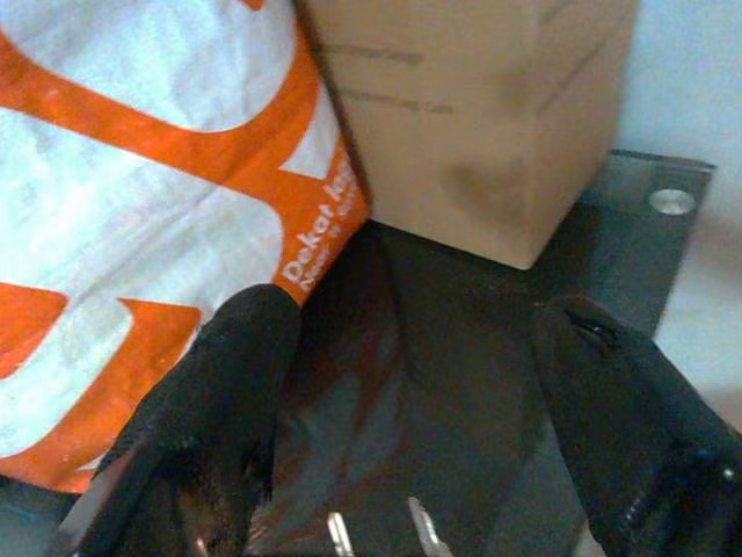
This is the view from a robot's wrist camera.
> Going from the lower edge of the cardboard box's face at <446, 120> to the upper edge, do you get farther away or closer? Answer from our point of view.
closer
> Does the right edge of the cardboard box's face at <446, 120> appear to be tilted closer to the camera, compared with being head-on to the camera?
yes
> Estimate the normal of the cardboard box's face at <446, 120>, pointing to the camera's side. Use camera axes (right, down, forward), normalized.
[-0.59, 0.69, -0.41]
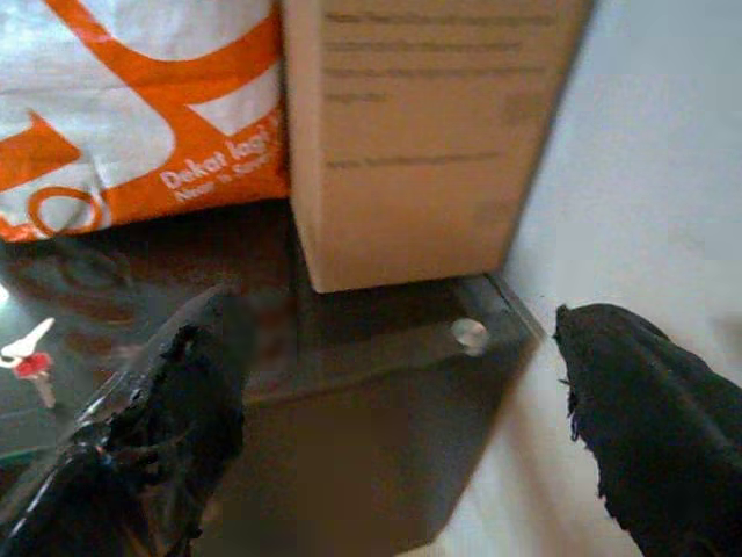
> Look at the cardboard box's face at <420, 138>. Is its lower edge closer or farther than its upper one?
farther
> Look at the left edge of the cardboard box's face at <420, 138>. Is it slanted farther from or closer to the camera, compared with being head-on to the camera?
closer
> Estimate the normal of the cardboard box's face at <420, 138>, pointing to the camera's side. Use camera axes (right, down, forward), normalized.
[0.24, 0.66, -0.71]
